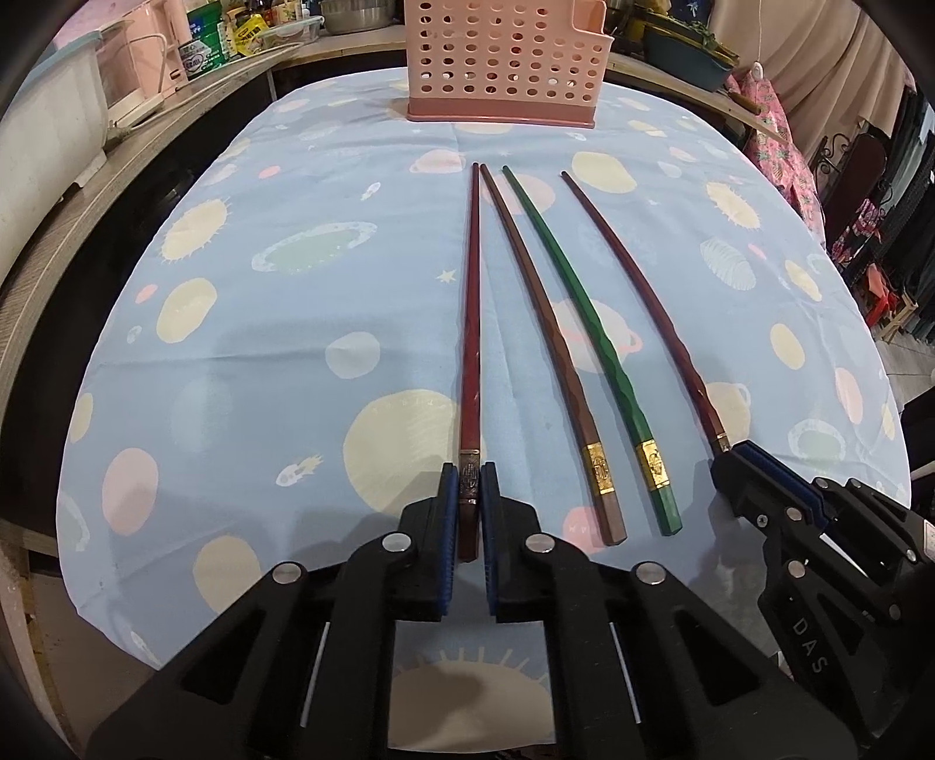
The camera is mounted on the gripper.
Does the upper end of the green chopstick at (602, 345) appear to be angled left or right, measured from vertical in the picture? Left.
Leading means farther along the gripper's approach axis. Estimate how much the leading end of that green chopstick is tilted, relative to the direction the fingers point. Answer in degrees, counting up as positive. 48
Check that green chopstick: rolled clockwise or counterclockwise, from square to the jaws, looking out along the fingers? Counterclockwise.
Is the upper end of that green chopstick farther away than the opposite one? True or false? True.
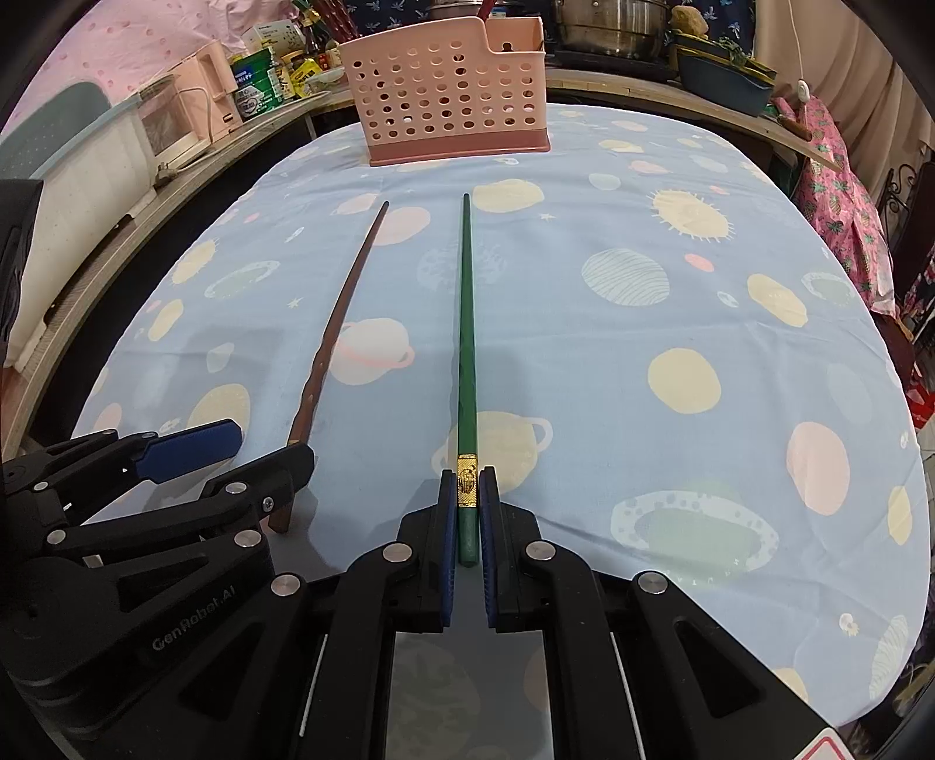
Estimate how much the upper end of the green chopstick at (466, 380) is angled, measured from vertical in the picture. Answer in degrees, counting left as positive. 0
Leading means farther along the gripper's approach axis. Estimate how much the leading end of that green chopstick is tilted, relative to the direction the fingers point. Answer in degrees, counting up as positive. 41
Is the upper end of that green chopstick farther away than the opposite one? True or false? True.
